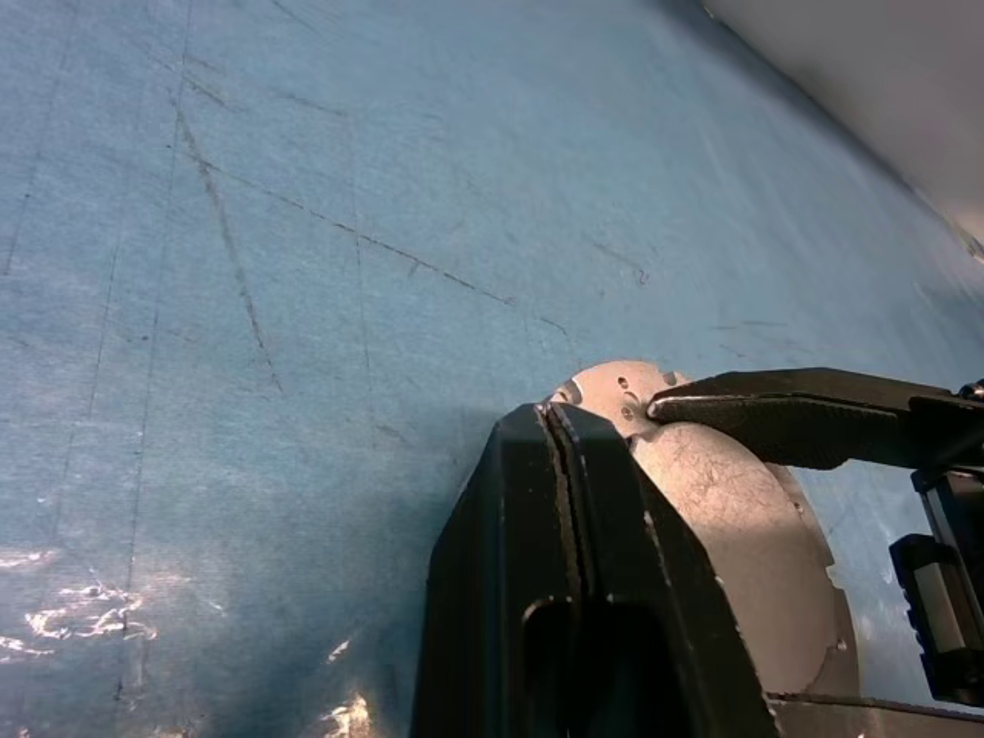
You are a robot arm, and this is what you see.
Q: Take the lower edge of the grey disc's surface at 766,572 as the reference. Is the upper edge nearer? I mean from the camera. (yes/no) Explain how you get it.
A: Normal (right, down, forward): [0.42, -0.45, -0.79]
Result: no
